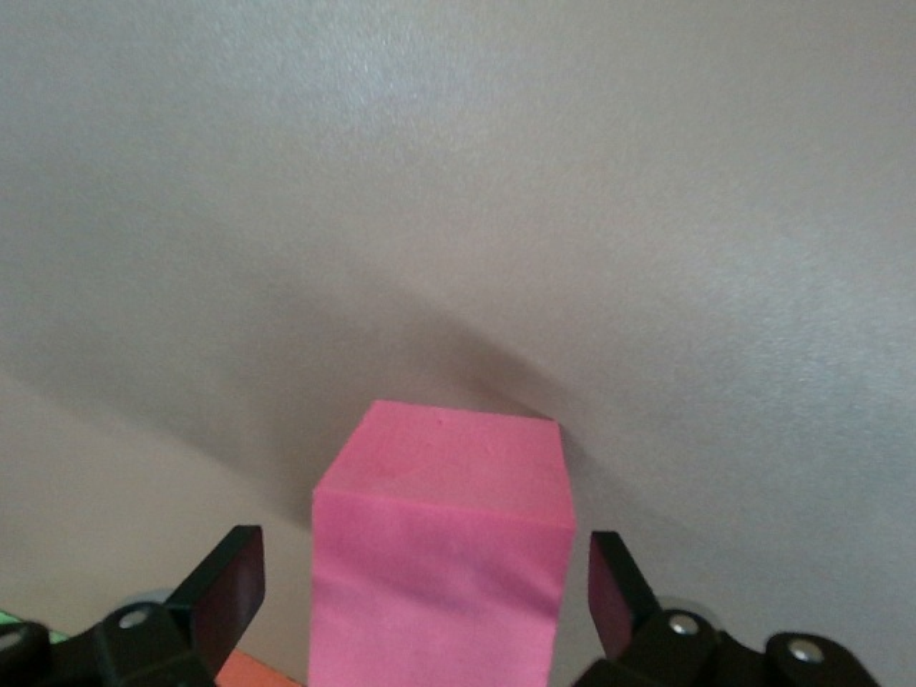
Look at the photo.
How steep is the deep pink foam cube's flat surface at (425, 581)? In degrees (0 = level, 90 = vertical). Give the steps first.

Normal (right, down, forward): [-0.10, 0.22, -0.97]
Up: [-0.12, 0.24, -0.96]
Result: 2°

